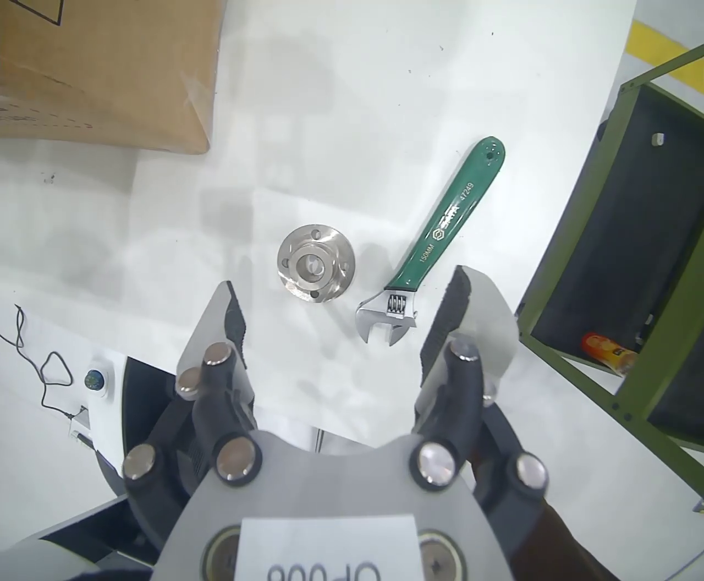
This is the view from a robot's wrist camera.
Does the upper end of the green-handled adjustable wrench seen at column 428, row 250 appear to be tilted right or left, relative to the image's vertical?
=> Right.
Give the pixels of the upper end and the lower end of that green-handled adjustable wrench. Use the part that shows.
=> column 498, row 139 and column 367, row 343
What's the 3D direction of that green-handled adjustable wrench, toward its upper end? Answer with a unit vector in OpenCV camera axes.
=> [0.50, -0.82, -0.28]
